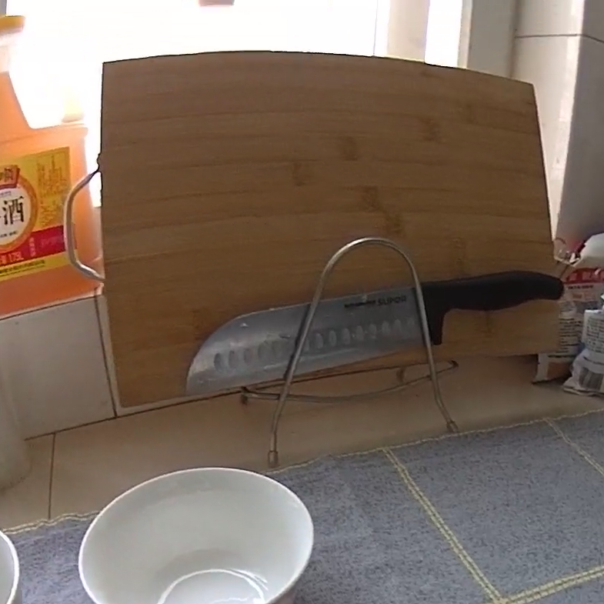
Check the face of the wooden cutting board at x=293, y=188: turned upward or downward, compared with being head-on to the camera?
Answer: up
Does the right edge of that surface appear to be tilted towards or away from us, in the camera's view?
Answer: away
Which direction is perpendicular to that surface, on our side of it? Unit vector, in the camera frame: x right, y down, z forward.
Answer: (0.27, -0.09, -0.96)
